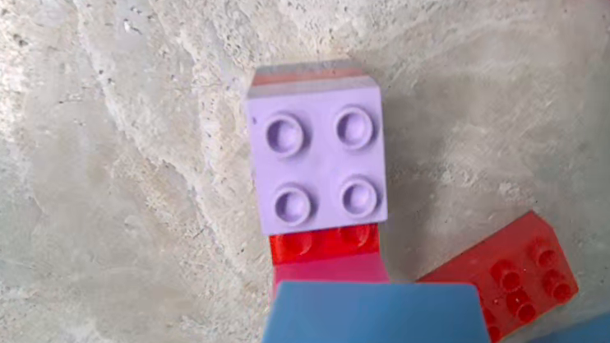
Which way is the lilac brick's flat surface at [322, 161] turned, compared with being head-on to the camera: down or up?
Down
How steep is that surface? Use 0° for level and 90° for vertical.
2 degrees
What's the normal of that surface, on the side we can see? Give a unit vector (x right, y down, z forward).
[-0.02, 0.27, -0.96]
